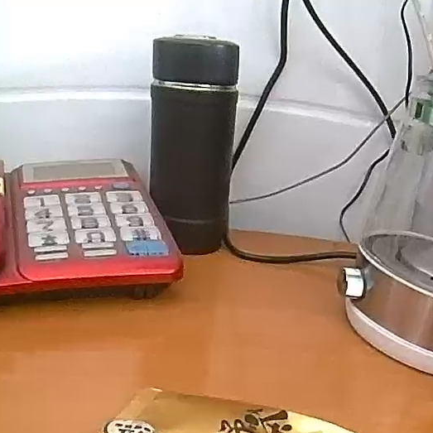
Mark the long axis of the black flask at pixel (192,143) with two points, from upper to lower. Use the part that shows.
(194,35) and (188,253)
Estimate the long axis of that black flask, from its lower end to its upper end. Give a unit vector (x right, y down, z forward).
(0.07, -0.94, -0.32)
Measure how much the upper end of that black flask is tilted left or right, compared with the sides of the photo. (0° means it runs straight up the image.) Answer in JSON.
{"direction": "right", "degrees": 1}
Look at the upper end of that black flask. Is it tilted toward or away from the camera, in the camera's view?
Toward.
